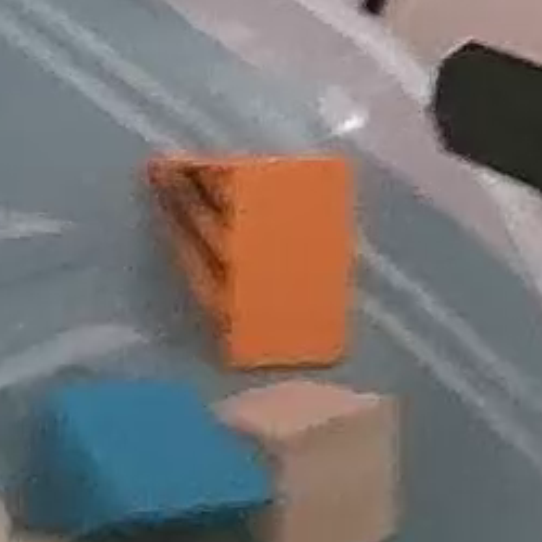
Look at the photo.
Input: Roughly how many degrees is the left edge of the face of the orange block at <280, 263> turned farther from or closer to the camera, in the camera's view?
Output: closer to the camera by 30°
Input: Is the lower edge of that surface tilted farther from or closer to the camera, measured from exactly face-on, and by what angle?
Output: farther from the camera by 6°
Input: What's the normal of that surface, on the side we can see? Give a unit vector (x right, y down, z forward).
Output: x=0.49, y=0.09, z=-0.87
